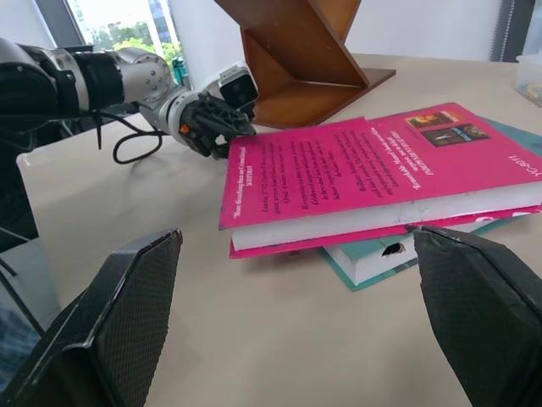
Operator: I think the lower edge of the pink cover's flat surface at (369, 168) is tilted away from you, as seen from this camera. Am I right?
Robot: No.
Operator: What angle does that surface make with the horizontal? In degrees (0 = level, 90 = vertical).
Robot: 2 deg.
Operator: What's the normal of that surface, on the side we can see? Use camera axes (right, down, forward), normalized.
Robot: x=-0.16, y=-0.81, z=-0.56
